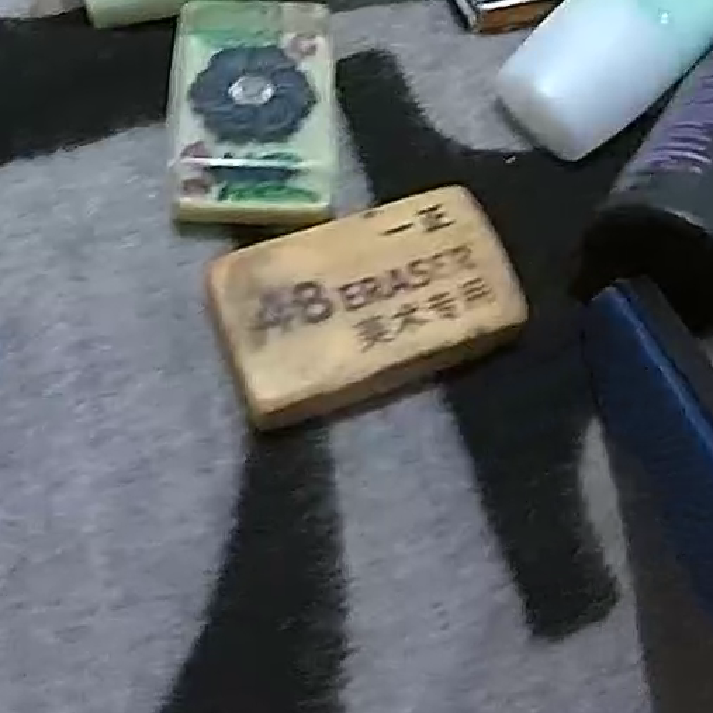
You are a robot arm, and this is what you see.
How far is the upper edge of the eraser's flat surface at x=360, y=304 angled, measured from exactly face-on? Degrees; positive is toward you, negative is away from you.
-26

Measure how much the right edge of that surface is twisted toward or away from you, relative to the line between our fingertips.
1° toward me

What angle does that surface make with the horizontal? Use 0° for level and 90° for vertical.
3°

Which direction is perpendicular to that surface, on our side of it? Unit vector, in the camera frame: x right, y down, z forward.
(0.06, -0.39, -0.92)

